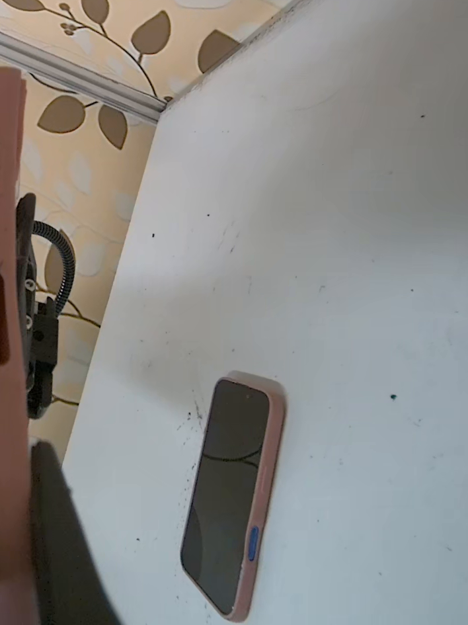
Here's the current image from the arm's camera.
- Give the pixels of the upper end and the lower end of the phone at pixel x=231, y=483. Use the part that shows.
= x=252, y=375 and x=207, y=607
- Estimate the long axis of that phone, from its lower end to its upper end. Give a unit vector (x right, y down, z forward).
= x=0.23, y=-0.96, z=0.15
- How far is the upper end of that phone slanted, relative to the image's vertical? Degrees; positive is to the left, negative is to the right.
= -11
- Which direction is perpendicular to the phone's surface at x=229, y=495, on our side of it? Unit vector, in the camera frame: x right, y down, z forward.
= x=-0.79, y=-0.27, z=-0.54
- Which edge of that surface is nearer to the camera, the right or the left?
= right
